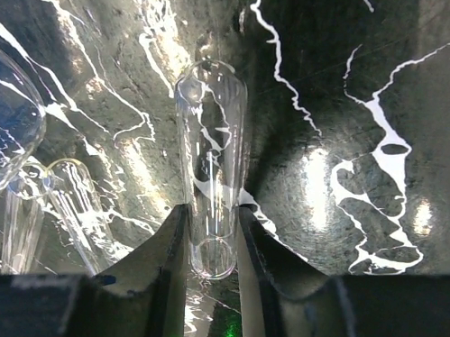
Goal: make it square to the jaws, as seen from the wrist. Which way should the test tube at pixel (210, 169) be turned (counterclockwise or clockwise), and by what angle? 0 degrees
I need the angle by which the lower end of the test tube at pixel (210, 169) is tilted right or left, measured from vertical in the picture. Right by 1 degree
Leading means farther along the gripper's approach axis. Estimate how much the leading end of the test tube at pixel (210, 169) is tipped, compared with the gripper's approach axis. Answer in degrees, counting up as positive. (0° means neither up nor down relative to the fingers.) 73
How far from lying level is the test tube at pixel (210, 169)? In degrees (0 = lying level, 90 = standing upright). 14 degrees
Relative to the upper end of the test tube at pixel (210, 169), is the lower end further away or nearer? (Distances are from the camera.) Further away
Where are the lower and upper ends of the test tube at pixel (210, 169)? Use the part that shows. (212, 279) and (209, 59)
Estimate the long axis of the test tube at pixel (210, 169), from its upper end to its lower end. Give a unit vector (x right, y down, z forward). x=-0.01, y=0.83, z=0.55
